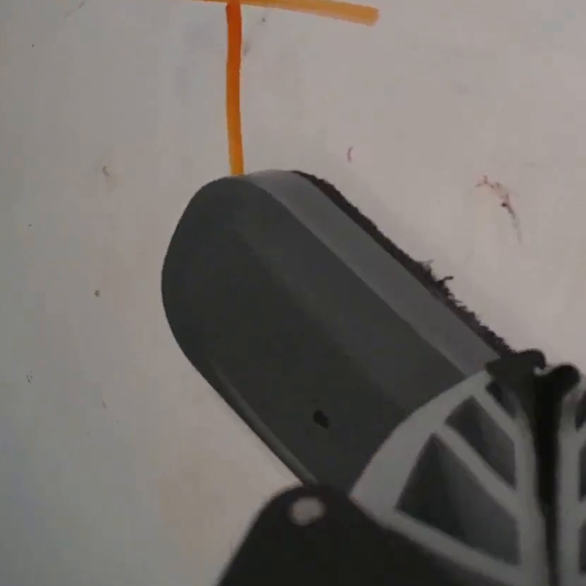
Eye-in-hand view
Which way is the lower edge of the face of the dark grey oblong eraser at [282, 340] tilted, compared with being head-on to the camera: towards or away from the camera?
away
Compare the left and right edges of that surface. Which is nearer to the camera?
right
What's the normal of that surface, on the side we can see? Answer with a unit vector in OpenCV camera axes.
[-0.67, 0.26, -0.70]
